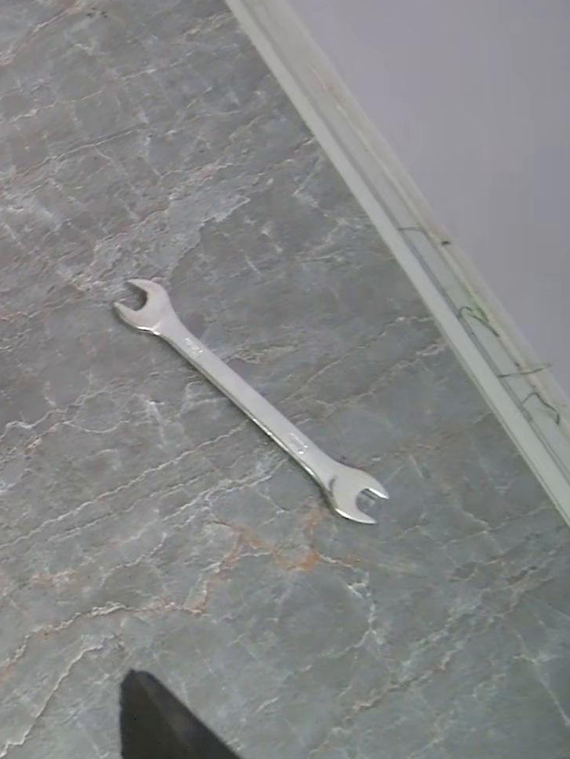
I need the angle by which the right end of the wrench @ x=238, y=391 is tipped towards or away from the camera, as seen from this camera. 4 degrees away from the camera
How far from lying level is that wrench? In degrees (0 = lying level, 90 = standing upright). 0 degrees
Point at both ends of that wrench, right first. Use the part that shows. x=378, y=519 and x=125, y=286
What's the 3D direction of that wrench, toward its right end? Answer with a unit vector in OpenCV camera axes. [0.69, 0.72, 0.10]
